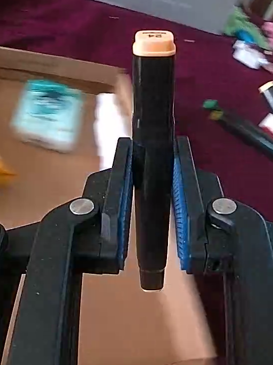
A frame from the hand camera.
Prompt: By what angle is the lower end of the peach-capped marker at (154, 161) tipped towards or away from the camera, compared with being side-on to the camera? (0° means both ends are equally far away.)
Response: away from the camera by 31°

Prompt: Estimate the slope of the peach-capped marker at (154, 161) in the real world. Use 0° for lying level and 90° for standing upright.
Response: 56°

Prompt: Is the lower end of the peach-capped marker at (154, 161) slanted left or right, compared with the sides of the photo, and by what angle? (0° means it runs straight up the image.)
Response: 0°

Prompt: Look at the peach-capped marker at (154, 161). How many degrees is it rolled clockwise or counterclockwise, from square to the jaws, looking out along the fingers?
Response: counterclockwise by 1°

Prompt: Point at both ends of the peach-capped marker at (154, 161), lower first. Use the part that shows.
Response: (154, 290) and (153, 30)

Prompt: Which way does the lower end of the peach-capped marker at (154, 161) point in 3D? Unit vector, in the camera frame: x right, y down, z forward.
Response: [0.02, 0.87, 0.50]

